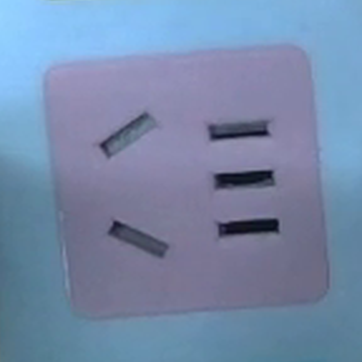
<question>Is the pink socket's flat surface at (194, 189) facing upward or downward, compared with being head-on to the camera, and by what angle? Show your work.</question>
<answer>Normal (right, down, forward): [-0.13, 0.30, -0.95]
Result: 18° down.</answer>
